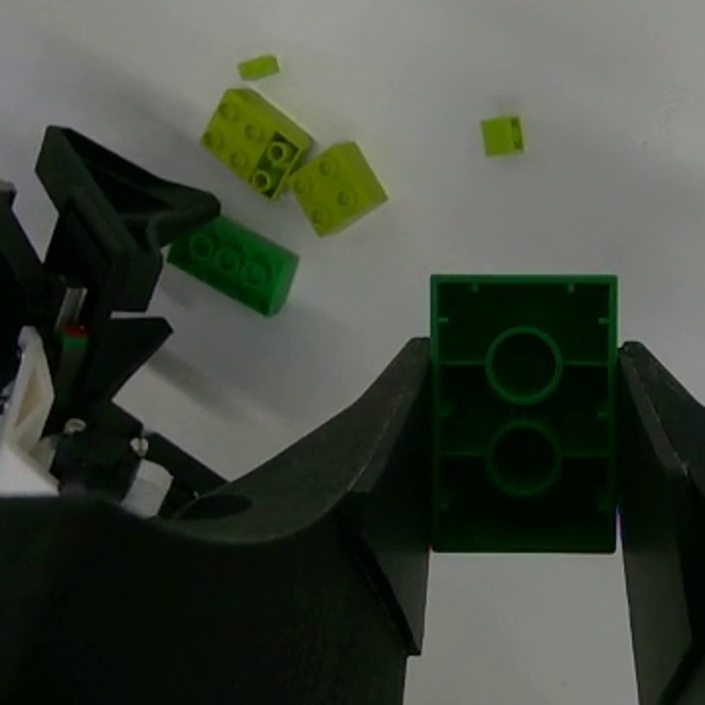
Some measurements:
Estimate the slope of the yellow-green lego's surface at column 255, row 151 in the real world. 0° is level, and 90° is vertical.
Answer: 1 degree
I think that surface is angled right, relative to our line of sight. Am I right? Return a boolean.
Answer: False
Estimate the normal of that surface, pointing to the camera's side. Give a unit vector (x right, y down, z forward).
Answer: (-0.47, 0.28, -0.84)
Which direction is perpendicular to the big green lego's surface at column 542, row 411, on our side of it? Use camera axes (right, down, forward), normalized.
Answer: (-0.22, 0.01, -0.98)
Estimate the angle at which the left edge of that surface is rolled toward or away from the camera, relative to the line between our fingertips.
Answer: 0 degrees
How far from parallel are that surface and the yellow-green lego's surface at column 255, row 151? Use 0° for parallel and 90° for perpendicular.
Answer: 23 degrees
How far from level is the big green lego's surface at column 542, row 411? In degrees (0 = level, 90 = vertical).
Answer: 24 degrees
